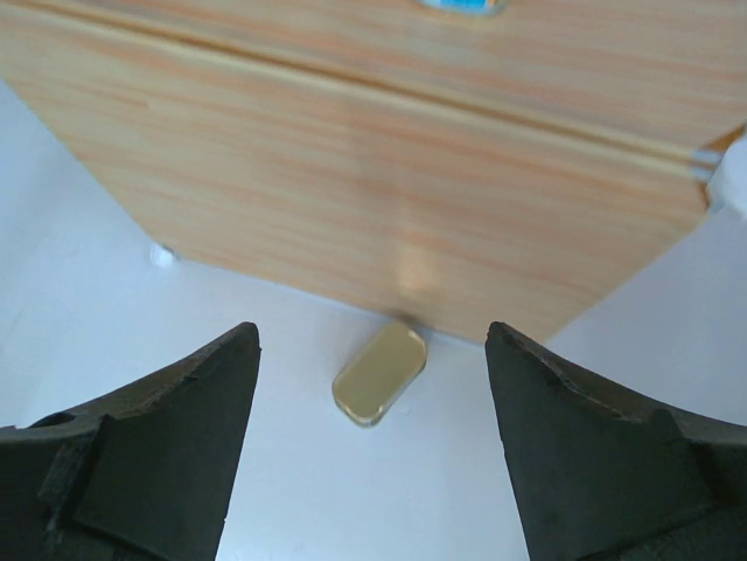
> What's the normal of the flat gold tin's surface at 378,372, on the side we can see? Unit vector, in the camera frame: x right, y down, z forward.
(0.00, -0.37, -0.93)
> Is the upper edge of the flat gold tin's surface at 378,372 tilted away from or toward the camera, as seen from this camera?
away from the camera
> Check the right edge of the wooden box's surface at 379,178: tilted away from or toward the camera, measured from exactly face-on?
toward the camera
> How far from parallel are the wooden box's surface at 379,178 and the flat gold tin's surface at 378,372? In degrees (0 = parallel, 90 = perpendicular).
89°
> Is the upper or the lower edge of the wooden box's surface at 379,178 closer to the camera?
the upper edge
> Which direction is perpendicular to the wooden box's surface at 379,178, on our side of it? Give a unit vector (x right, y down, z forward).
(-0.29, 0.88, -0.37)
